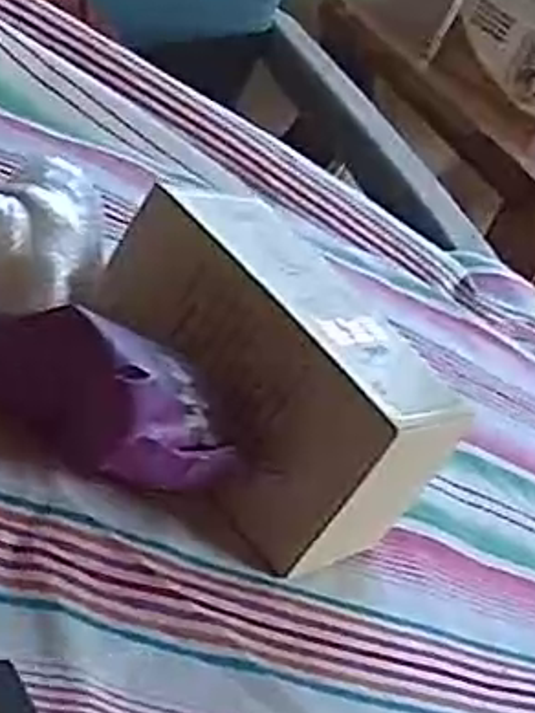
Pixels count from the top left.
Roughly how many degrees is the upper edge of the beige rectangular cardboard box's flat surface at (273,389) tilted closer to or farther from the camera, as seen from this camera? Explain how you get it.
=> Normal (right, down, forward): [-0.41, -0.02, -0.91]
Result: 0°
